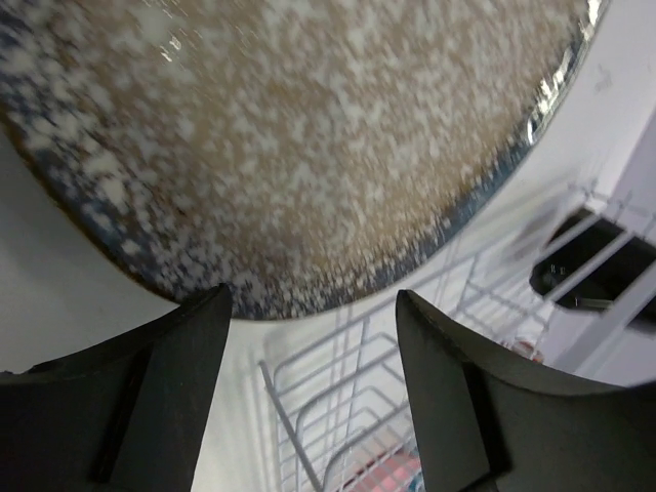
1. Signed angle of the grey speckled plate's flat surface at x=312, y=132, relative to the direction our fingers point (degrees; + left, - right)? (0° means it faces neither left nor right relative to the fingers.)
-38
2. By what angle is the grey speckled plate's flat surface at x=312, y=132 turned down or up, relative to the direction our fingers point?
9 degrees up
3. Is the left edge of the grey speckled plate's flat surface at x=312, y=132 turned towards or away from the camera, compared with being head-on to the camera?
towards
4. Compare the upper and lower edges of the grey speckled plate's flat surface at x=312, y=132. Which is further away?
lower
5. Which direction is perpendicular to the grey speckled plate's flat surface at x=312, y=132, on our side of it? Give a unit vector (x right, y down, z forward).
[0.61, 0.52, -0.60]
